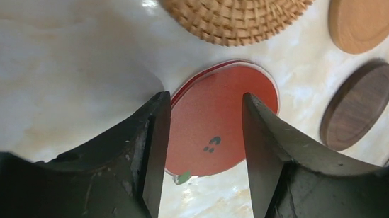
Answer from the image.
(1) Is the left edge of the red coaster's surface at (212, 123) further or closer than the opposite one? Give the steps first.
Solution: Normal (right, down, forward): (0.48, 0.55, -0.68)
Result: Closer
